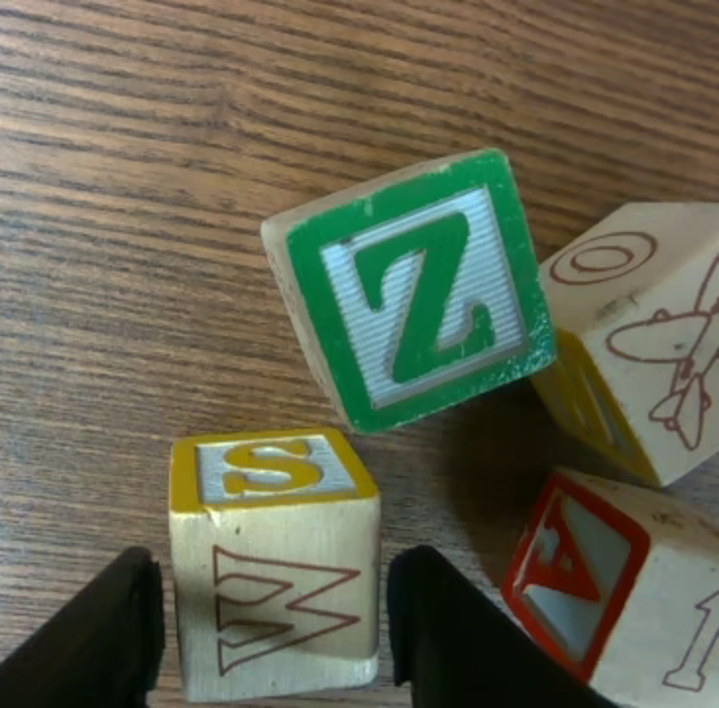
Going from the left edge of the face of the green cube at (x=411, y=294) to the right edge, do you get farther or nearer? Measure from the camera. farther
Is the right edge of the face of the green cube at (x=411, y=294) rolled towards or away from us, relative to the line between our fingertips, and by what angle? 7° away
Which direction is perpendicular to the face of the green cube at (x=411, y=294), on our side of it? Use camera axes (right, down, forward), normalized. [0.22, 0.22, -0.95]
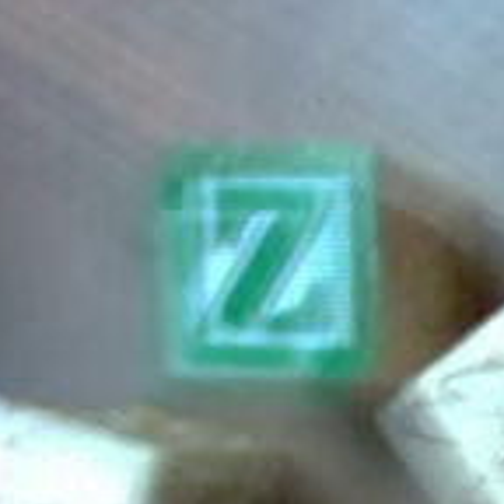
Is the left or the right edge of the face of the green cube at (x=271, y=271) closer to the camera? right
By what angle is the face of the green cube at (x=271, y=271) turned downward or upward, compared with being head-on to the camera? 8° up
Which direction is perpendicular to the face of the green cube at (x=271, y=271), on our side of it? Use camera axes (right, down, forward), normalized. [-0.54, -0.12, -0.83]
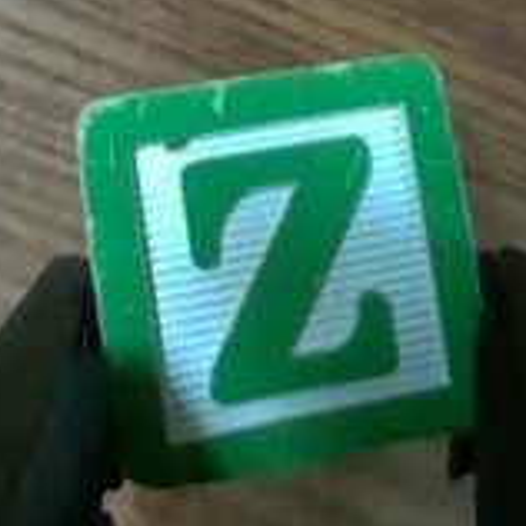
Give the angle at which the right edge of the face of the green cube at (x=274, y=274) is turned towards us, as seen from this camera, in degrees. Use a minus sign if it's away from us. -7
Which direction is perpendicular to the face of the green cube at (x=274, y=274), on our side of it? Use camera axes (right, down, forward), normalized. [0.10, 0.07, -0.99]
